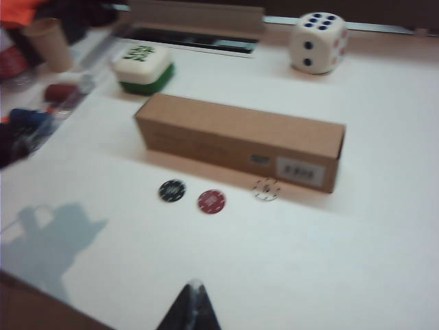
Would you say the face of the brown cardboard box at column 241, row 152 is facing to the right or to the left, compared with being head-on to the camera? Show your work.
Normal (right, down, forward): x=-0.40, y=0.69, z=-0.61
Result: Left.
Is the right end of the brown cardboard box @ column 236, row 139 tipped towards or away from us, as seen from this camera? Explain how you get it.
Ends: right column 340, row 161; left column 134, row 118
Axis, left to right (right, down, forward): x=0.91, y=0.22, z=-0.35
Result: Towards.
